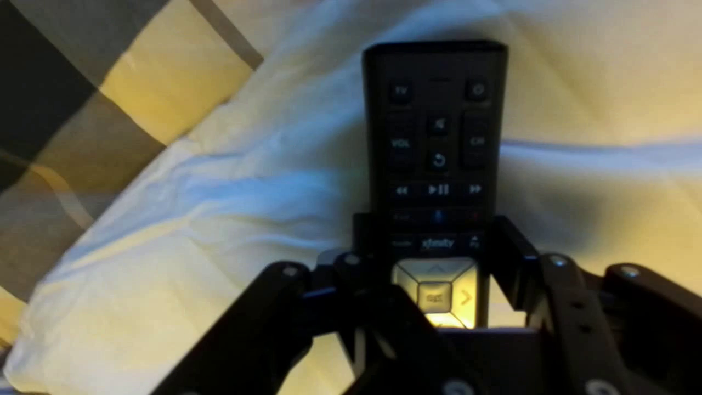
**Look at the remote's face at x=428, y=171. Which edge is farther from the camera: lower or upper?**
the lower edge

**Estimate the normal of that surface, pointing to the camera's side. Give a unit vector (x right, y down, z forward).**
[-0.01, 0.23, -0.97]

